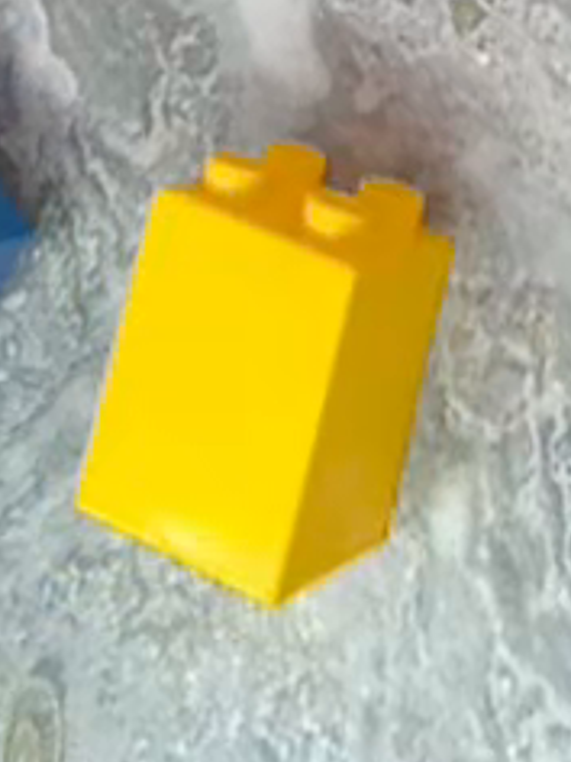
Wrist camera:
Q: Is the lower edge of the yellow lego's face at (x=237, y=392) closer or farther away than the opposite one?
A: farther away
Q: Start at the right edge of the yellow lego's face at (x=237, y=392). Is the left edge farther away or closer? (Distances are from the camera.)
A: farther away
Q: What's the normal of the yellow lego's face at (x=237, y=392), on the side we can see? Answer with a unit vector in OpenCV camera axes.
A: (-0.46, 0.13, -0.88)
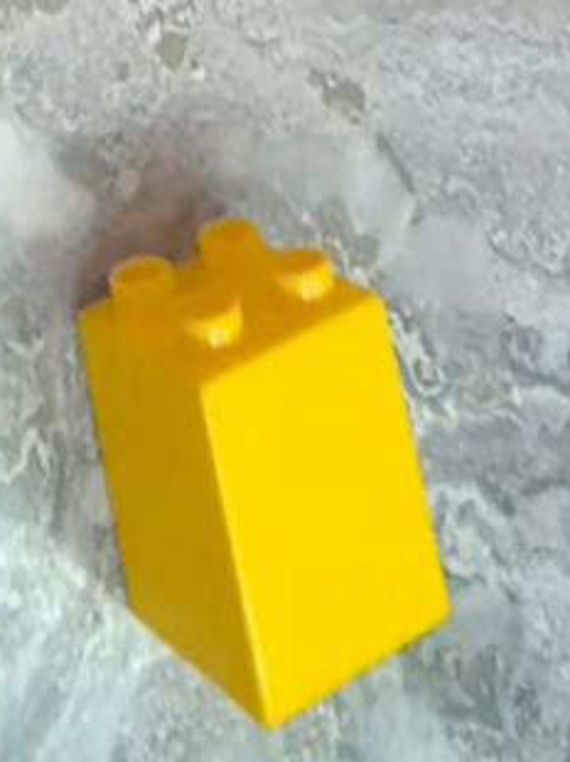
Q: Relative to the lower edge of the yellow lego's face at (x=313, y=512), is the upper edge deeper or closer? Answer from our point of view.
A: closer
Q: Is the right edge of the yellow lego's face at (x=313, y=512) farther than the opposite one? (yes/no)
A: yes
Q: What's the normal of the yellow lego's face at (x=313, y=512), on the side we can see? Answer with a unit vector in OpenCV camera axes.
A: (0.59, 0.23, -0.77)
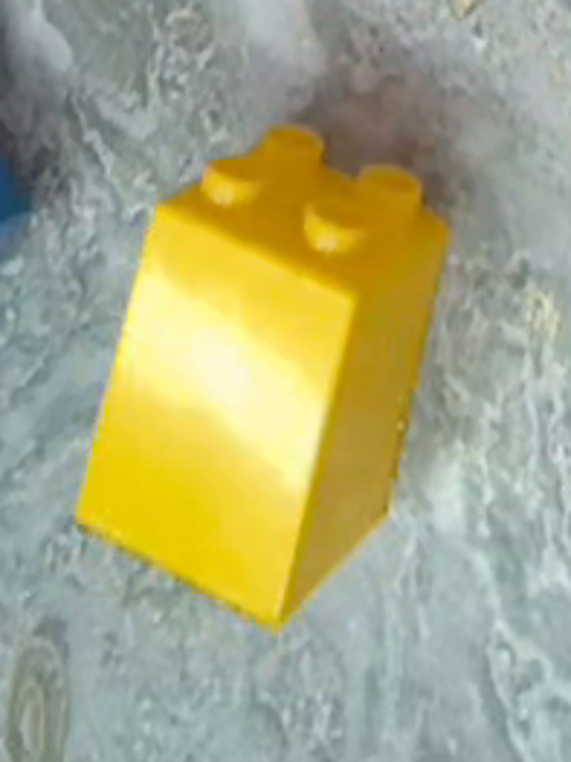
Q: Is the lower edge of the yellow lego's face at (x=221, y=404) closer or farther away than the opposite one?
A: farther away
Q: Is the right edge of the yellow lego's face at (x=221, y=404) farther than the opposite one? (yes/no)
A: no
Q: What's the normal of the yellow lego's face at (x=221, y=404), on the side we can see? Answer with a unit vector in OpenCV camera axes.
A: (-0.44, 0.29, -0.85)
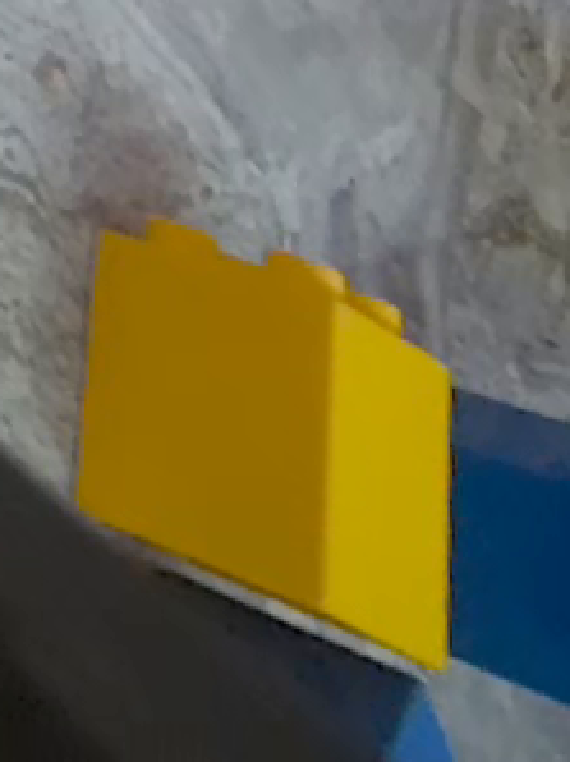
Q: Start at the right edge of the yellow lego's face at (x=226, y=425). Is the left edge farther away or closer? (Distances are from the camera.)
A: farther away
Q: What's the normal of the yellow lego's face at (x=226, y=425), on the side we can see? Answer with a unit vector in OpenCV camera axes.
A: (-0.38, -0.15, -0.91)
